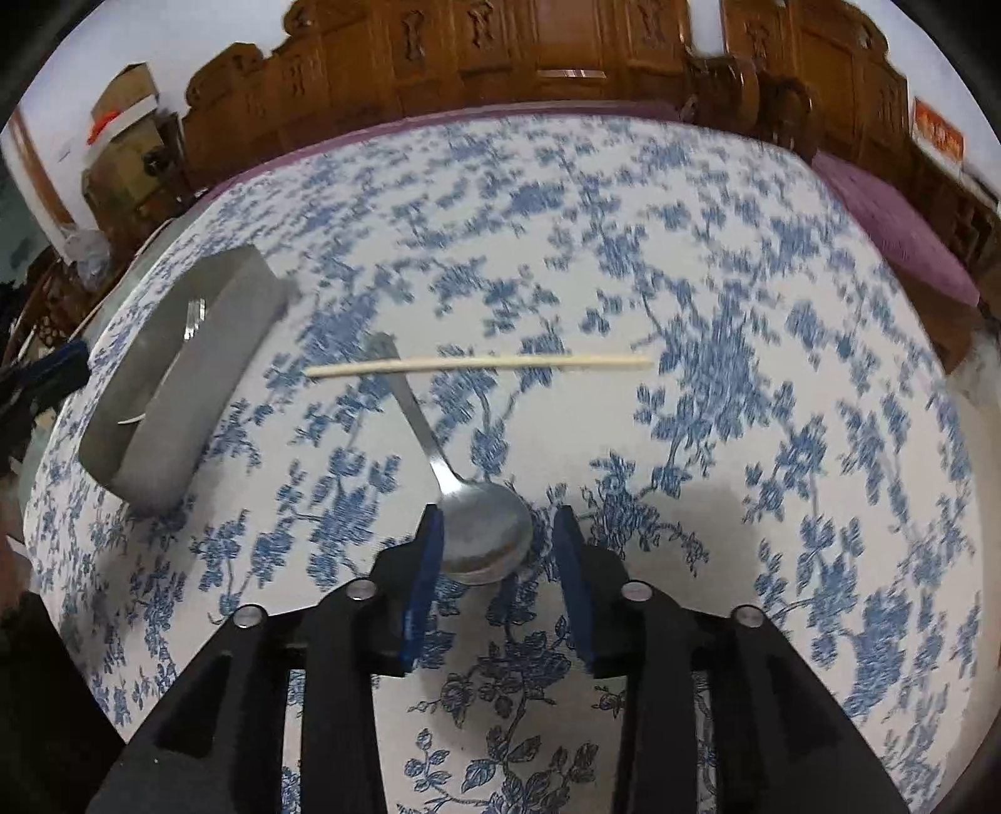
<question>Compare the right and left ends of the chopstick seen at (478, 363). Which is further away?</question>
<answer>The left end</answer>
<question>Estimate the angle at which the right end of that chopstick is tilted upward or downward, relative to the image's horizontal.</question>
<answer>Upward by 2°</answer>
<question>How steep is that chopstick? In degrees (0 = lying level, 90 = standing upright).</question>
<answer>1°</answer>
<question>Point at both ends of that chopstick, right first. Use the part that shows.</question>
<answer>(652, 362) and (304, 372)</answer>
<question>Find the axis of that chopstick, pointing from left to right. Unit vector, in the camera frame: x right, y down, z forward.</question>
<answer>(0.99, -0.01, -0.15)</answer>
